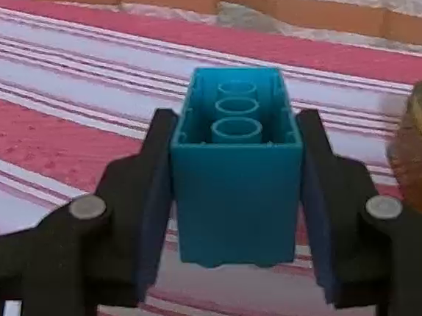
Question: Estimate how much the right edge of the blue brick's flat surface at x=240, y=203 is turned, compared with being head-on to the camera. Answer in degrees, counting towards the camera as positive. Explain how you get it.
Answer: Normal (right, down, forward): (-0.06, 0.54, -0.84)
Result: 0

